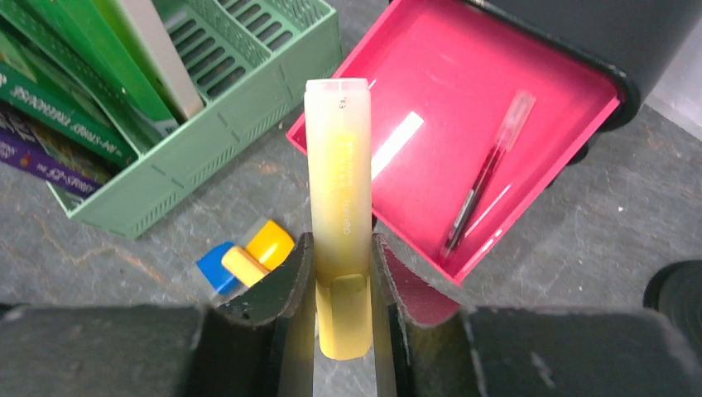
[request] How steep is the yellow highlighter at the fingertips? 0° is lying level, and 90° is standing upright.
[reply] 35°
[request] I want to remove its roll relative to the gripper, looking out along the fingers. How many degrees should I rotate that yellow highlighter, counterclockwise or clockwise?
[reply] turn it clockwise by 1°
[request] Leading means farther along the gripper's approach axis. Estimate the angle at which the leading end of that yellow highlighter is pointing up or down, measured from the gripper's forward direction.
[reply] up by 55°
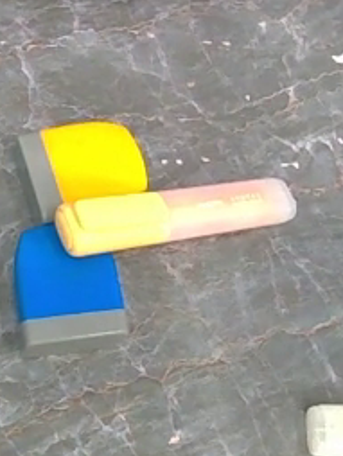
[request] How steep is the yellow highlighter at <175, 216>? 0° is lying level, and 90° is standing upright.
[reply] 14°
